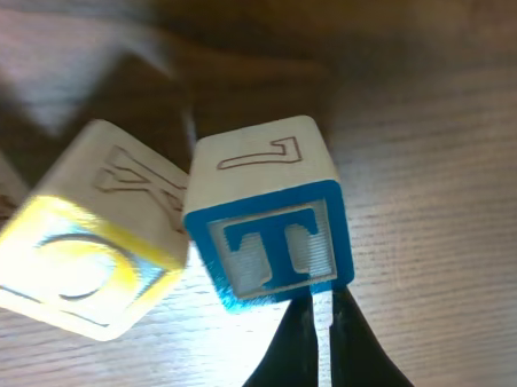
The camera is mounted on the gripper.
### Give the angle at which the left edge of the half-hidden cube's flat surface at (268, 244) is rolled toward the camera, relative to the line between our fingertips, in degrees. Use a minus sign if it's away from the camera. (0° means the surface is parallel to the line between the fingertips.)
10

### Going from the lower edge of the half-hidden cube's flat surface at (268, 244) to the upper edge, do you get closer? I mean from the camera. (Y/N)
Y

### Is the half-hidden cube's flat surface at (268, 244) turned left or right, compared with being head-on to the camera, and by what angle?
right by 5°

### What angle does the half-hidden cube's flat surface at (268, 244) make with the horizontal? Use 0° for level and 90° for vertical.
4°

